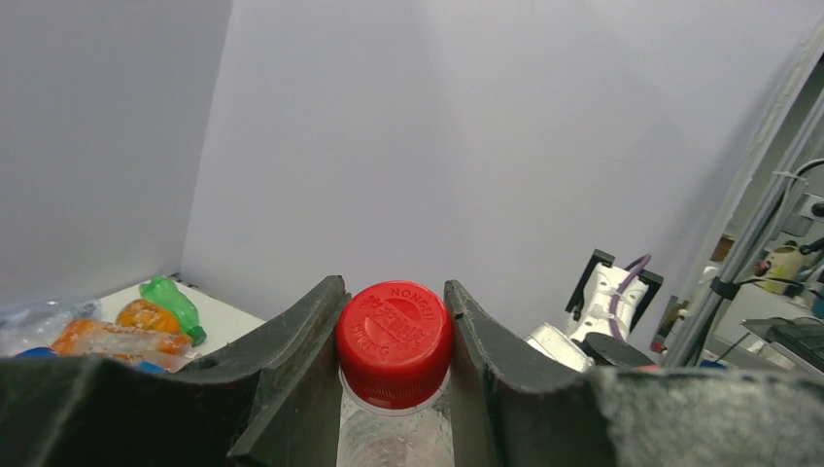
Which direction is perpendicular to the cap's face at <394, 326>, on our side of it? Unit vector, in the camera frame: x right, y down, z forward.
x=-0.02, y=-0.74, z=-0.67
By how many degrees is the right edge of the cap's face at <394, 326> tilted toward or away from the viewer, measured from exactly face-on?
toward the viewer by 4°
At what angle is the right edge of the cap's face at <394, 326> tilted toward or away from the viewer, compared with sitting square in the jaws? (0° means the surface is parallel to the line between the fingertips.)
toward the viewer by 1°
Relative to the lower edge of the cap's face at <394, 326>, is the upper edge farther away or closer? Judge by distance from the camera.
farther away
